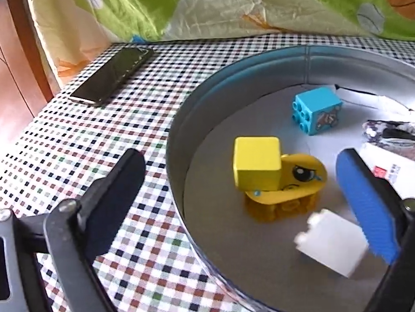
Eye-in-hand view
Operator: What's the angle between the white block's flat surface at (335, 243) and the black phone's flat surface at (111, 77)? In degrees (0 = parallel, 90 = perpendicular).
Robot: 2 deg
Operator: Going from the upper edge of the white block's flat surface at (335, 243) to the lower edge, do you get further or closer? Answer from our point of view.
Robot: closer
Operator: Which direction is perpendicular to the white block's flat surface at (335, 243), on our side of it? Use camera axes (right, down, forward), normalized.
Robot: (-0.13, -0.65, -0.75)
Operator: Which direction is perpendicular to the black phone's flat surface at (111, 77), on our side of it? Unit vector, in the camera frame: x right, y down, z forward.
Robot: (-0.16, -0.63, -0.76)
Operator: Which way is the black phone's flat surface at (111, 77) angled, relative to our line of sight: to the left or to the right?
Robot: to the left
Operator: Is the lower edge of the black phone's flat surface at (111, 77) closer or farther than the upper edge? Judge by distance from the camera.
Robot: closer
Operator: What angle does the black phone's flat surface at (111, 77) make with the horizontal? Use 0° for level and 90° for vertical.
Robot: 1 deg
